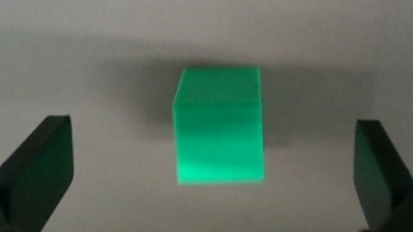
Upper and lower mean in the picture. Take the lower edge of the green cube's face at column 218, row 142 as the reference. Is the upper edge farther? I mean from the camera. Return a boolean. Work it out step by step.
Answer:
Normal (right, down, forward): x=-0.10, y=0.40, z=-0.91
Result: false
